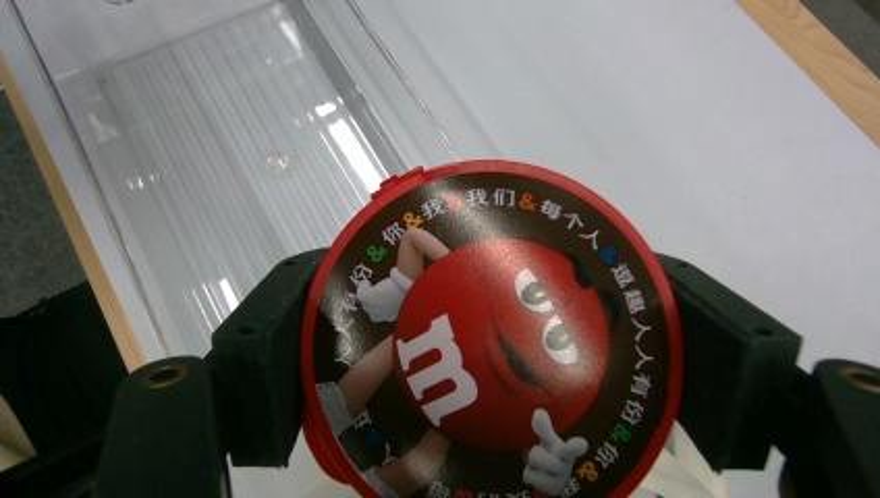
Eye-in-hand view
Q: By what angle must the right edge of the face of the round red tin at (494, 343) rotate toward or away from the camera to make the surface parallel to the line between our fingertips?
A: turn it away from the camera by 1°
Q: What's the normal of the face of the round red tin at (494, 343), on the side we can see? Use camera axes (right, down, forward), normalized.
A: x=0.00, y=-0.05, z=-1.00
